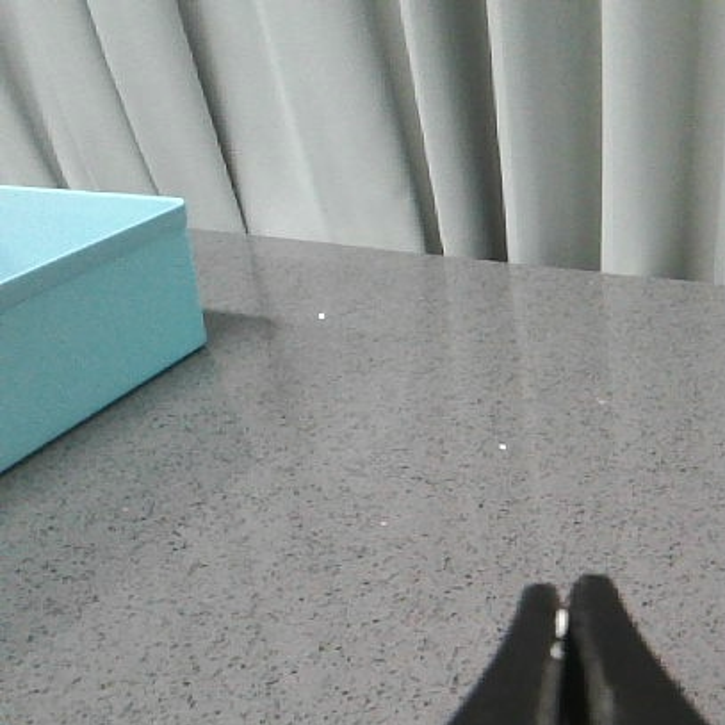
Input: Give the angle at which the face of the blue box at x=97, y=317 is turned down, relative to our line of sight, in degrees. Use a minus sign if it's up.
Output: 11
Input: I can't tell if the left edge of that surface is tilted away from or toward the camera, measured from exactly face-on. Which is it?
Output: toward the camera
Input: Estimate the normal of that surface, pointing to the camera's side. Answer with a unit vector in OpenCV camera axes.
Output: x=0.84, y=0.17, z=-0.52
